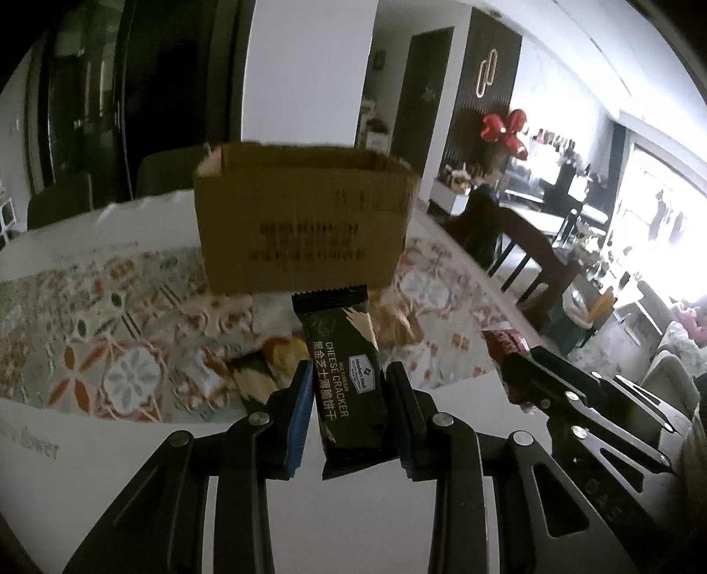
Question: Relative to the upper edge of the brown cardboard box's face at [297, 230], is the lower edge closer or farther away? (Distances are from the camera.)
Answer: Farther away.

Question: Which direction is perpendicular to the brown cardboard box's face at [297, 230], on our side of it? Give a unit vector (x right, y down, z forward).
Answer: (0.22, 0.66, -0.72)

